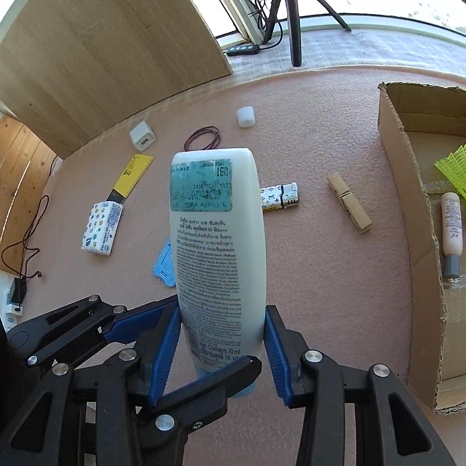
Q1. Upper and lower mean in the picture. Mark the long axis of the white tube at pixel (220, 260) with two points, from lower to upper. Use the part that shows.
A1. (231, 371) and (210, 149)

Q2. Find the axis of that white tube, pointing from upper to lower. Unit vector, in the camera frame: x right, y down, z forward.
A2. x=0.07, y=0.97, z=0.23

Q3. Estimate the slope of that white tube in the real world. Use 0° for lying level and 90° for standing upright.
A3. 33°.

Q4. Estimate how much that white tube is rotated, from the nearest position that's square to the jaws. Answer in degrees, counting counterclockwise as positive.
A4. 5

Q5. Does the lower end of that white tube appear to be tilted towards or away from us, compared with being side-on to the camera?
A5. Away from us.

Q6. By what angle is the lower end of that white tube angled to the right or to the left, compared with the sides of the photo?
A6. To the right by 5°.

